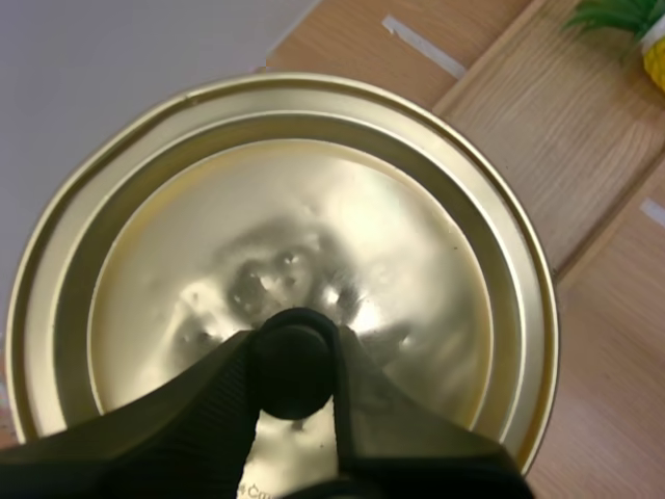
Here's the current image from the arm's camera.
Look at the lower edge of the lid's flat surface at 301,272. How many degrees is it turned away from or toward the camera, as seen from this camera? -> 4 deg away
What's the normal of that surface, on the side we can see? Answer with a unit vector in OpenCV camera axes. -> x=0.04, y=0.01, z=-1.00
